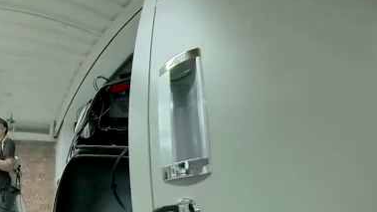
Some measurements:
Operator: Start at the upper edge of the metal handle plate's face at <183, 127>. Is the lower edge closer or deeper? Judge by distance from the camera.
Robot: closer
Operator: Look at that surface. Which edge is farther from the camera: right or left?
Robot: the left edge
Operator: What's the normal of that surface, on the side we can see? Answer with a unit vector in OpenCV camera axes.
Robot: [-0.57, -0.41, -0.71]
